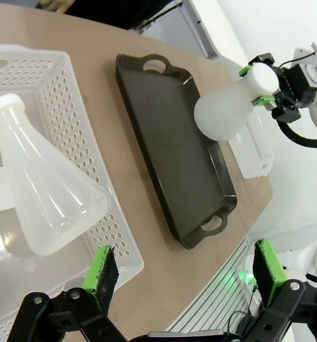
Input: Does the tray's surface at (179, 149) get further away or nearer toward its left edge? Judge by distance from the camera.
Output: nearer
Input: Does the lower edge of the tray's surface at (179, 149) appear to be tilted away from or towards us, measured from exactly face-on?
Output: towards
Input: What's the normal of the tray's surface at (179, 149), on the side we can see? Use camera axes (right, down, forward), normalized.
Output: (0.74, -0.26, -0.62)
